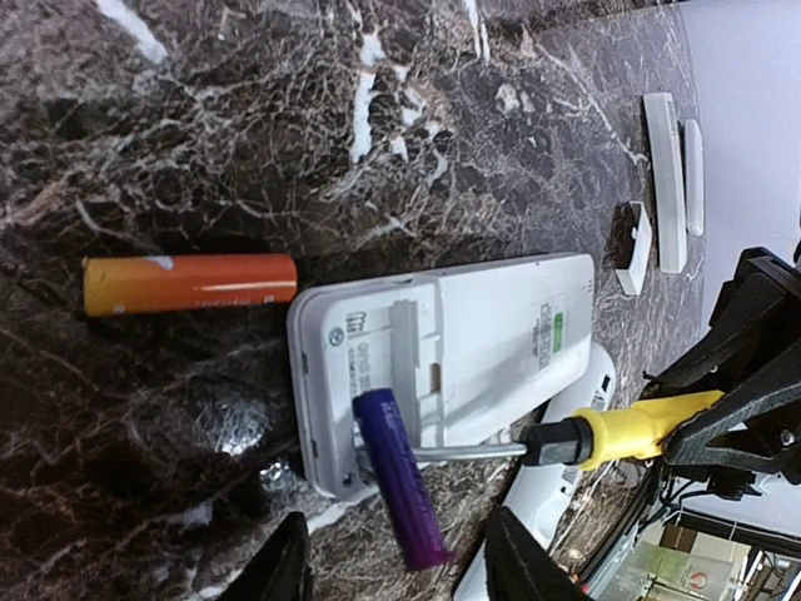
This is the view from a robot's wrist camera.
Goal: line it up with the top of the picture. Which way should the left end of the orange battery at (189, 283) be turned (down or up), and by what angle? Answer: Turn it 3° up.
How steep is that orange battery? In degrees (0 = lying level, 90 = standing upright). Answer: 0°.
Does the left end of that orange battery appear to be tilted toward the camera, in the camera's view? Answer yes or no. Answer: Yes.
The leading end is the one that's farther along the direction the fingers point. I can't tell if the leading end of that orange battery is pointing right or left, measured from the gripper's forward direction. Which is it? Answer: Right.
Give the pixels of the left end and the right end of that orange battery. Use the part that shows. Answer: (83, 290) and (296, 277)
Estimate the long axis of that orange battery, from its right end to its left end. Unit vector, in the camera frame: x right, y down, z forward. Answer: x=-0.74, y=0.07, z=-0.67
